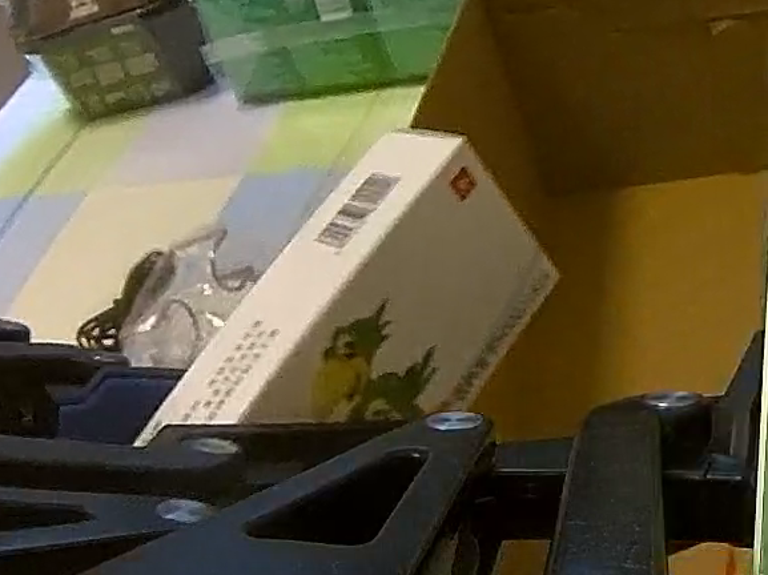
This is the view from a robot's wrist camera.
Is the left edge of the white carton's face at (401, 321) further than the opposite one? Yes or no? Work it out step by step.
Normal (right, down, forward): (0.53, 0.17, -0.83)
Result: No.
